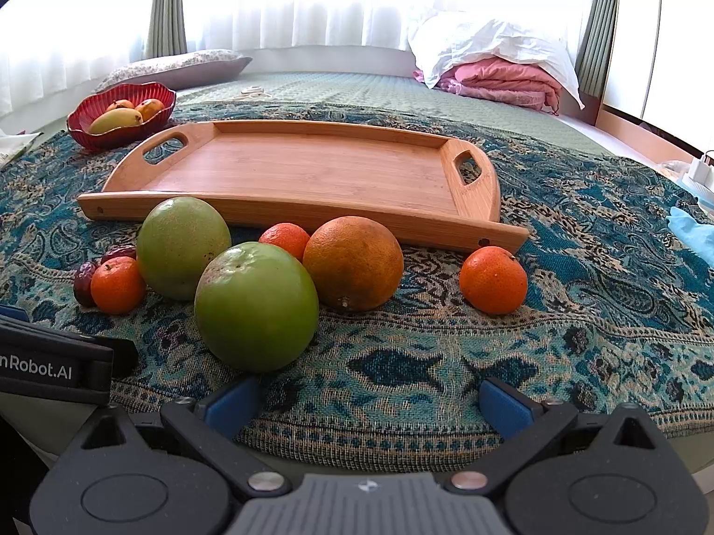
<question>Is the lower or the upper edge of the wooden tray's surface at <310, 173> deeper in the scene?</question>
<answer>upper</answer>
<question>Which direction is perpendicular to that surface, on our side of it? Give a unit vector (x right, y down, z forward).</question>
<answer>(0.07, -0.79, -0.60)</answer>
